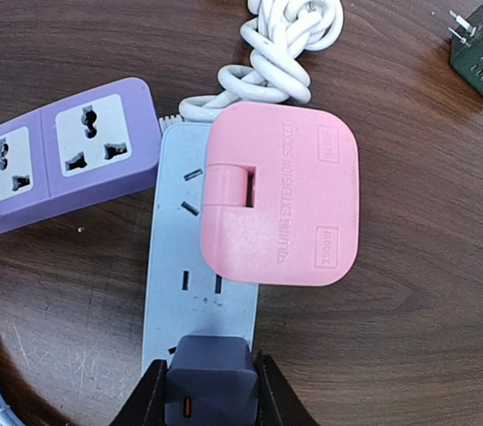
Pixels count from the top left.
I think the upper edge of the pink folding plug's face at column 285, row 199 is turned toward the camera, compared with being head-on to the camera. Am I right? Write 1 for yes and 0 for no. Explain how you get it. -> Normal (right, down, forward): (0.07, -0.11, -0.99)
Result: 0
